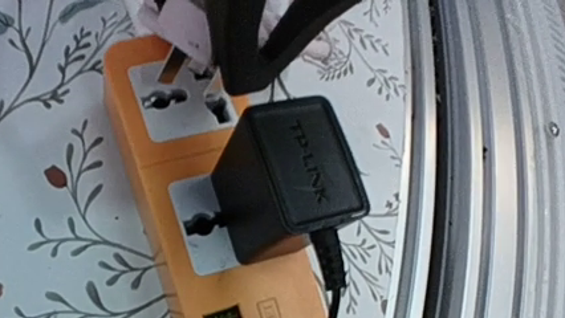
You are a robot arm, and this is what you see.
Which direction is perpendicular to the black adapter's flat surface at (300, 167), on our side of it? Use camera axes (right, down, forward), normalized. (0.31, -0.38, -0.87)
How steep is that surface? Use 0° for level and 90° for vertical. 1°.
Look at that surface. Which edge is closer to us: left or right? Left.
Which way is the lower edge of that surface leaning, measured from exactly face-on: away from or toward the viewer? Toward.
